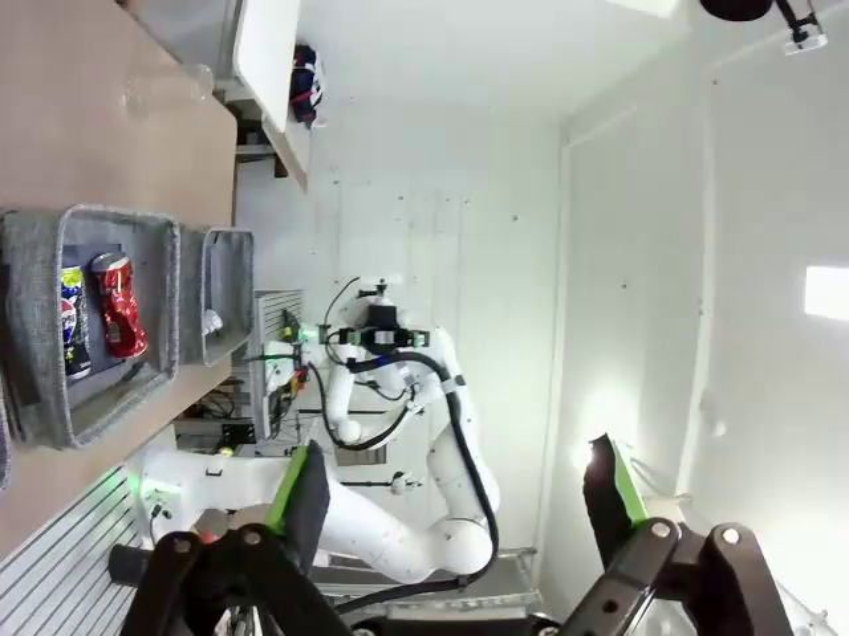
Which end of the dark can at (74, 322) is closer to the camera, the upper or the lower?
upper

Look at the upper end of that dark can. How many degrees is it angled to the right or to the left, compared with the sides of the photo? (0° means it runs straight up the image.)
4 degrees left

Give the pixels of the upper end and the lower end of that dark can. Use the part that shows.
(72, 267) and (80, 378)

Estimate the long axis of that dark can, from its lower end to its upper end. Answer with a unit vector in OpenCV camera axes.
[0.09, -0.97, -0.21]

